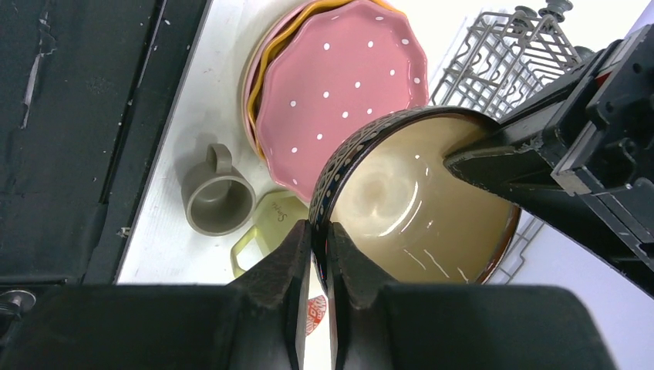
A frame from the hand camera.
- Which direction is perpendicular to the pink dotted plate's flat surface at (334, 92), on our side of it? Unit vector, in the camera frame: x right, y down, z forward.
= [0.51, 0.47, -0.72]
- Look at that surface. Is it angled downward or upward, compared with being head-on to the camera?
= down
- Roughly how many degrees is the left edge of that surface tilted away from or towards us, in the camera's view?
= towards by 33°
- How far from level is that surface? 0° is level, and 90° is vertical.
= 2°
